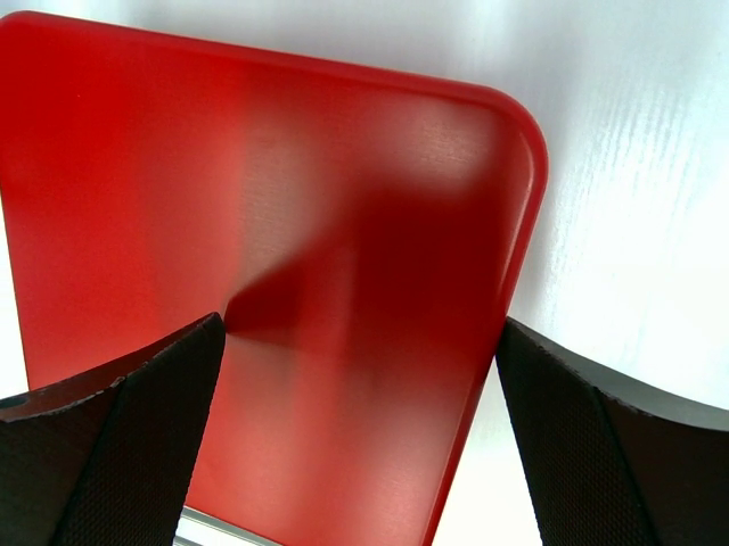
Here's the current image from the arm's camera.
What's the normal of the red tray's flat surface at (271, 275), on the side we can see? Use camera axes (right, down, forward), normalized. [-0.27, 0.31, -0.91]
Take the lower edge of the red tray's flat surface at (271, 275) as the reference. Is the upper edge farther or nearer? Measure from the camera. nearer
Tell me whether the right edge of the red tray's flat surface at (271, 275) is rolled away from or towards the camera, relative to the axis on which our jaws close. towards the camera
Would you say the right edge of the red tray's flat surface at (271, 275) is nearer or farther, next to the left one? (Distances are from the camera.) nearer
